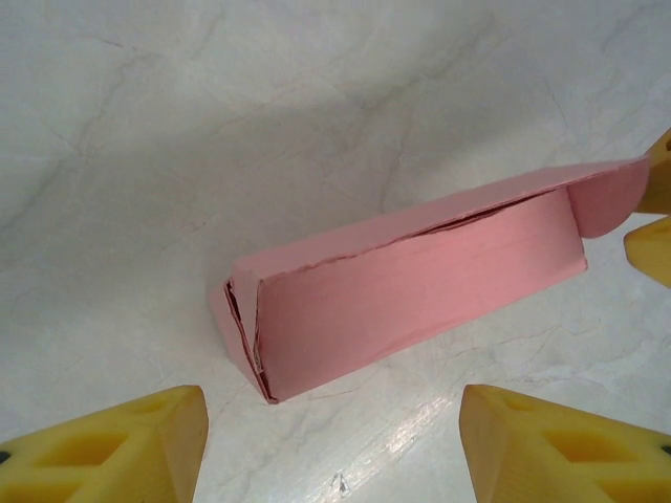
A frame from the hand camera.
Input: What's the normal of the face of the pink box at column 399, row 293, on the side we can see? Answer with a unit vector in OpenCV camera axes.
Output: x=0.38, y=0.04, z=-0.92
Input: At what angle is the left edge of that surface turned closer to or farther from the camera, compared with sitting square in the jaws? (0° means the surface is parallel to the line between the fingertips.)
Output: Closer to the camera by 22°.
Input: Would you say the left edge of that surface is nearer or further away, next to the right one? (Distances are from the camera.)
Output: Nearer.
